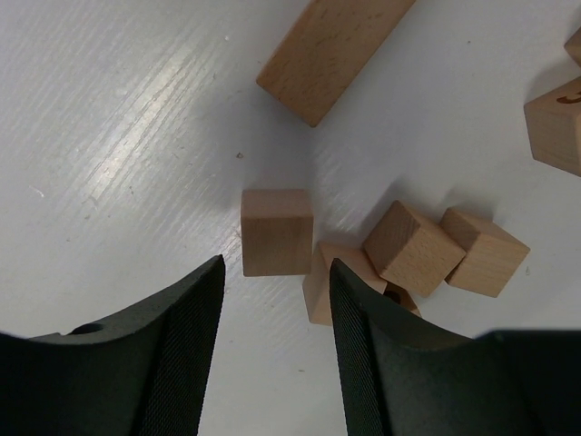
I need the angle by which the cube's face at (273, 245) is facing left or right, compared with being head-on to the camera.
3° right.
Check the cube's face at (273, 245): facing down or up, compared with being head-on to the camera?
Down.
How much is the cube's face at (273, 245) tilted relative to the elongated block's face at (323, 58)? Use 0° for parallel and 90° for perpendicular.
8°.
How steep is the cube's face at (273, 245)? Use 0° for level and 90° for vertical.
9°.
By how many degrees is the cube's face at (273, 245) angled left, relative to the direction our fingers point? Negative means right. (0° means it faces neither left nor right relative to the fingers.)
-7
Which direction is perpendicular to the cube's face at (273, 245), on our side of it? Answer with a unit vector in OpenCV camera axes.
(0.09, 0.29, -0.95)
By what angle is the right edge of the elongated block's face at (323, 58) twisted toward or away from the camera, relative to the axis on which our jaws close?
5° away.
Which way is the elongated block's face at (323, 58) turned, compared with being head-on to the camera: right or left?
Right.
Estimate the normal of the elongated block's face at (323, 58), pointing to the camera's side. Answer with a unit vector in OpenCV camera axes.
(0.09, 0.41, -0.91)
